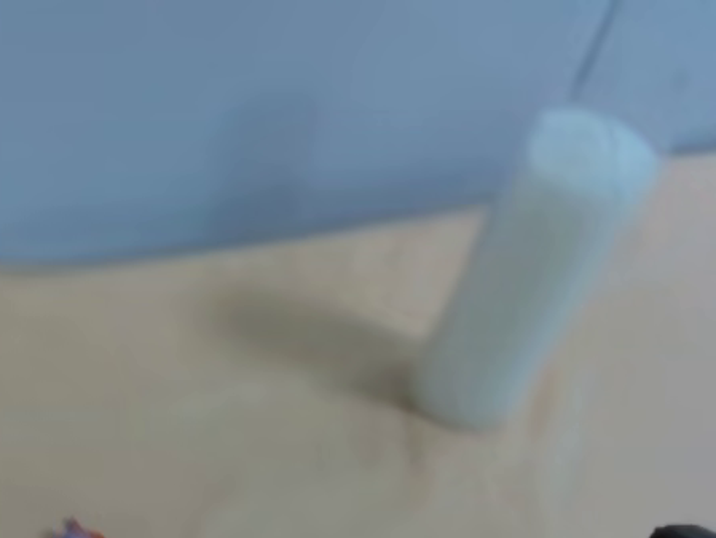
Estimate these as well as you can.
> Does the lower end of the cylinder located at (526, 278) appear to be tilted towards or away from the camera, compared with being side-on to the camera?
away from the camera
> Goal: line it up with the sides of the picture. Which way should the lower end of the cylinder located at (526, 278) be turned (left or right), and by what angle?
turn it right by 29°
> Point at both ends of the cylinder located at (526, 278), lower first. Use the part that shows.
(444, 423) and (614, 120)
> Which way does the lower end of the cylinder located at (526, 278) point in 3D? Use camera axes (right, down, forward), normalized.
(-0.25, 0.70, 0.67)
